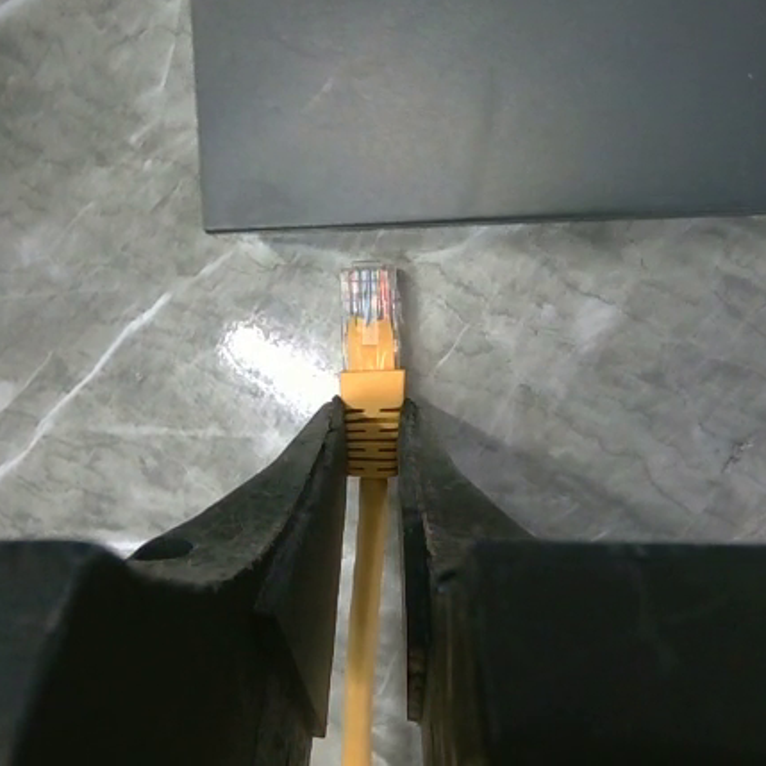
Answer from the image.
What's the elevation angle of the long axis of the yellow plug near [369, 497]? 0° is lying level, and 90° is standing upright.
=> 2°
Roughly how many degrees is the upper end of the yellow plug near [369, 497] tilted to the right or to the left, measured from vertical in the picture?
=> 2° right
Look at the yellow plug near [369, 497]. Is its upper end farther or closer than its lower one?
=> Closer
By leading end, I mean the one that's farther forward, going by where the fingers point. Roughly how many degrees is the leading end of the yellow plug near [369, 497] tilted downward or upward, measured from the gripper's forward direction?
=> 45° up
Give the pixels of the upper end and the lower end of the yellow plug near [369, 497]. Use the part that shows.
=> [378, 265] and [358, 765]
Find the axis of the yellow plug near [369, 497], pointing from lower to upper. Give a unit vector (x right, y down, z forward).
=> (0.04, -0.99, -0.16)
